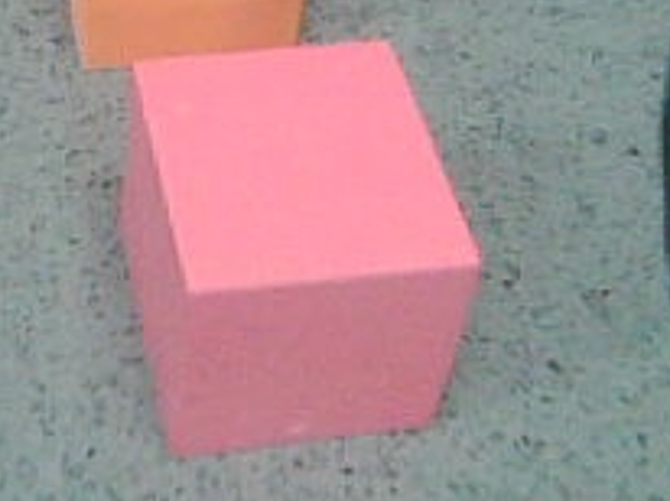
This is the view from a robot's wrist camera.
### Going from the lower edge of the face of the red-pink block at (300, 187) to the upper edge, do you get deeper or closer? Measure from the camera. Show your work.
Normal (right, down, forward): x=0.13, y=-0.57, z=-0.81
Result: Deeper.

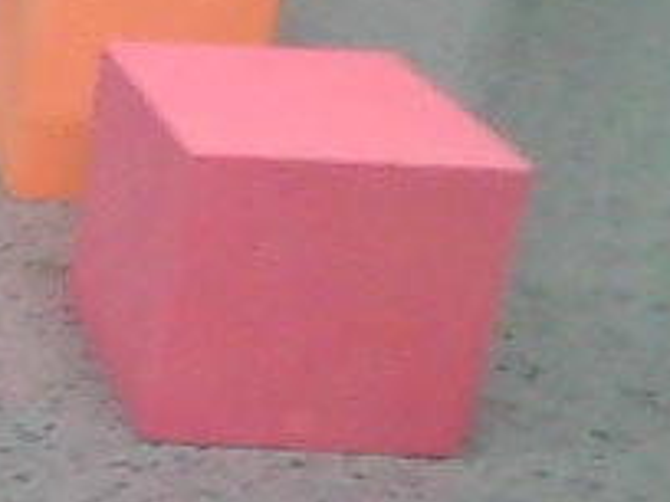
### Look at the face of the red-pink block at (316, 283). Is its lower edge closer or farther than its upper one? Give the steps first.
Normal (right, down, forward): x=0.32, y=0.44, z=-0.84
Result: Farther.

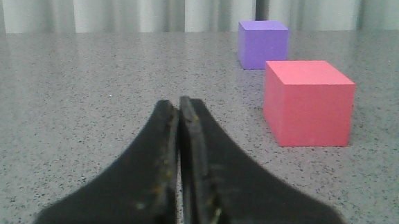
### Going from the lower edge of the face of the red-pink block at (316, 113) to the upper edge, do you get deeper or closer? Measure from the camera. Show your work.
Normal (right, down, forward): x=0.04, y=0.47, z=-0.88
Result: Closer.

